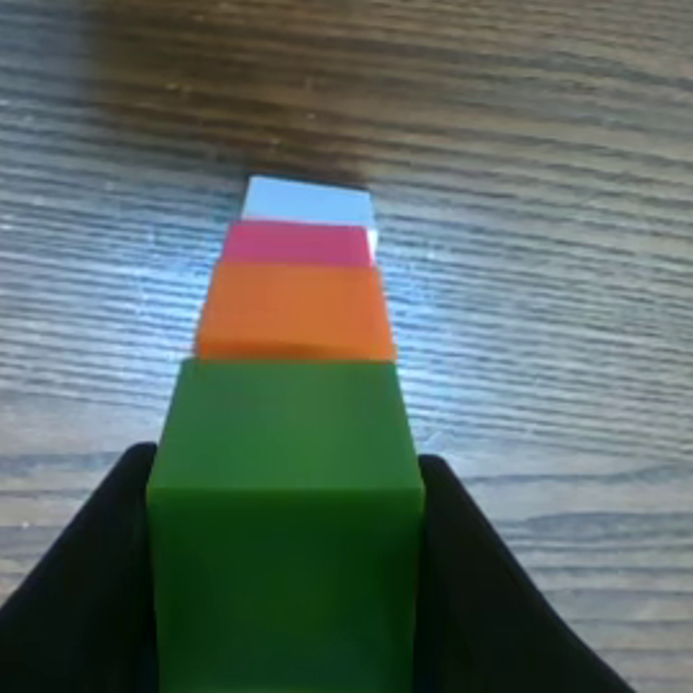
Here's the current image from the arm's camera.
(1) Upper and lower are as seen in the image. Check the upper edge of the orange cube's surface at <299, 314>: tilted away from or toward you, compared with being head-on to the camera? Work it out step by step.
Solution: Normal (right, down, forward): x=0.05, y=-0.88, z=-0.47
Result: away from me
